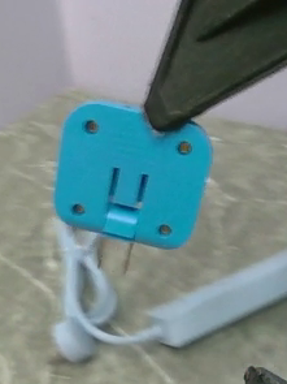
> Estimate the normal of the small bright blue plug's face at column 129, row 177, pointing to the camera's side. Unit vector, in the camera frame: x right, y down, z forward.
[-0.12, 0.21, -0.97]
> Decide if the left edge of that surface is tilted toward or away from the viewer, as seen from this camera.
Away
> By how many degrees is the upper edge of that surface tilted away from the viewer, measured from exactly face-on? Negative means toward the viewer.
-11
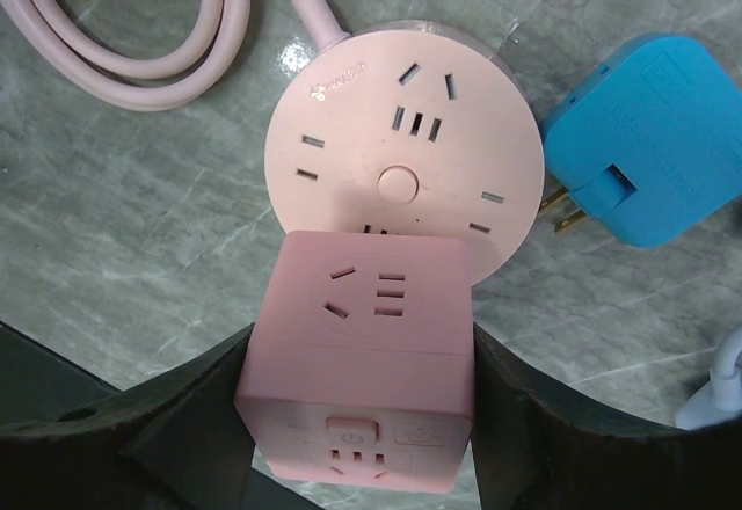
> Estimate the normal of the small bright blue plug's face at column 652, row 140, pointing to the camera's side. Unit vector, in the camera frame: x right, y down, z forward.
[-0.19, 0.49, -0.85]
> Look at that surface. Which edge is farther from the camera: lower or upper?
Lower
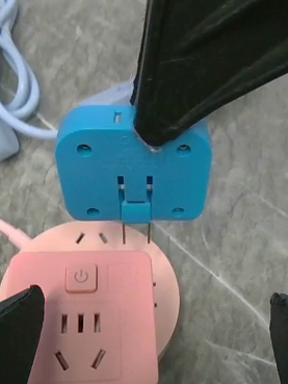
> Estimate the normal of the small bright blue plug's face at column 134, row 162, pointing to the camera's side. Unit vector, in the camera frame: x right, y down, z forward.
[0.03, 0.68, -0.73]
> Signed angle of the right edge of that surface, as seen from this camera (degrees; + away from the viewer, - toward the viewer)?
1
